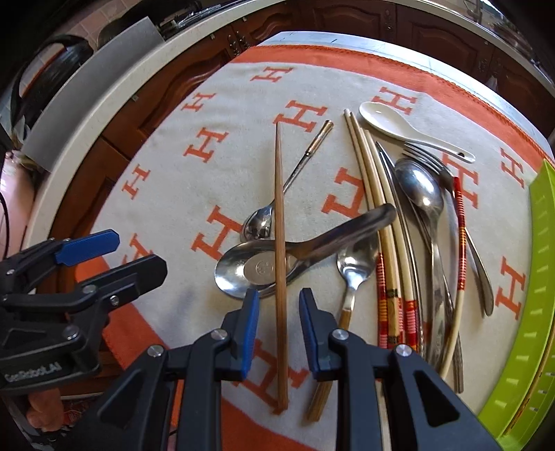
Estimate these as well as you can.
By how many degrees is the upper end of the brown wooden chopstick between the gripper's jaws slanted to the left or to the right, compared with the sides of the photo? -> left by 1°
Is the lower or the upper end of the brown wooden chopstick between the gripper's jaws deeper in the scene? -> upper
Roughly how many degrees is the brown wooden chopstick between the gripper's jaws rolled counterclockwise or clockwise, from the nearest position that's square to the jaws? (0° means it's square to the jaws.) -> CCW by 1°
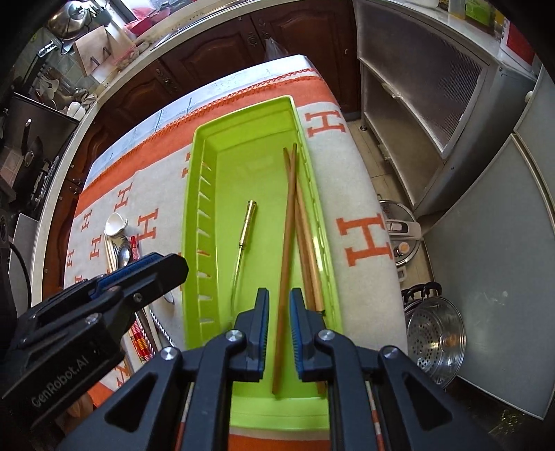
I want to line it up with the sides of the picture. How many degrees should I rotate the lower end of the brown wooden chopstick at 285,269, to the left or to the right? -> turn it right by 4°
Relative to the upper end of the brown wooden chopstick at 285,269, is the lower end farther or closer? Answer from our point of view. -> closer
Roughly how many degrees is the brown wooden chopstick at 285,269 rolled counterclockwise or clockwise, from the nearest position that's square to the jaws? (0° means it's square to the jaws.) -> CW by 5°
